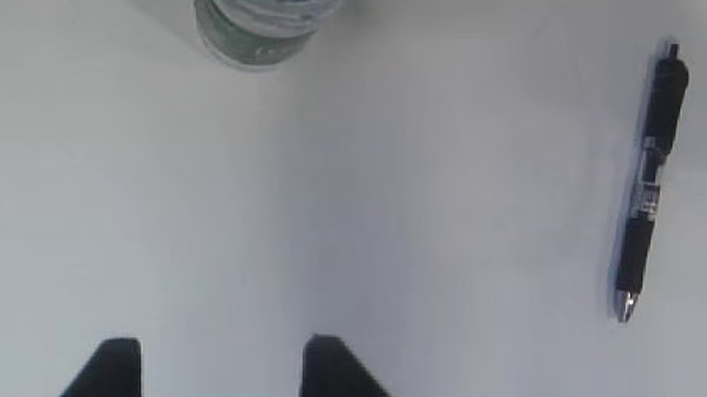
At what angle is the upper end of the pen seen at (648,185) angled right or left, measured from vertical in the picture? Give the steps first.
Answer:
Ends: upper (677,44); lower (621,322)
Result: 11° right.
